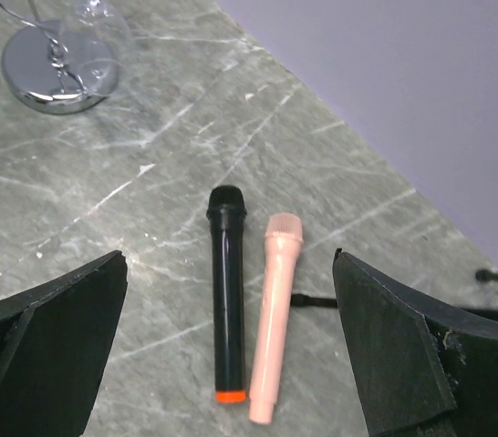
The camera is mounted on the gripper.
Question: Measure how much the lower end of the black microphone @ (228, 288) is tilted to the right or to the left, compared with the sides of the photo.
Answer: 1° to the right.

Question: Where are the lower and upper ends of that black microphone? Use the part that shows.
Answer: (230, 403) and (226, 186)

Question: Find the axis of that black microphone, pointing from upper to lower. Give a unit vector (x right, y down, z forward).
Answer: (0.03, 0.96, -0.27)

